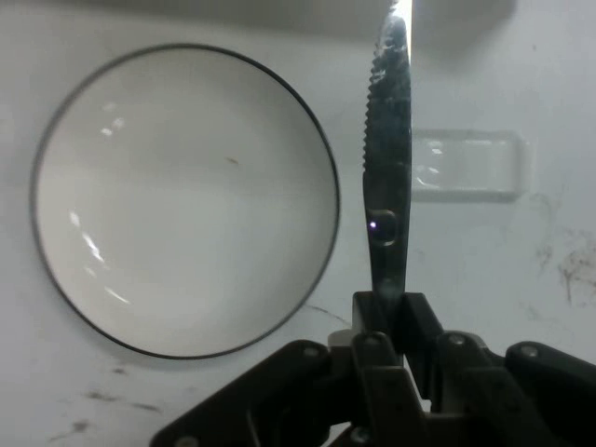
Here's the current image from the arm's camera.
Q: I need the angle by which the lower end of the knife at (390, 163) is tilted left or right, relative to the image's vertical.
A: left by 1°
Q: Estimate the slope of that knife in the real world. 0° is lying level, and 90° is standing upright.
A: 9°
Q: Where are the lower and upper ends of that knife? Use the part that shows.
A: (388, 314) and (393, 1)
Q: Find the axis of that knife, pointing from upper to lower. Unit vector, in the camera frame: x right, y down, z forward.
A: [0.01, 0.99, 0.13]
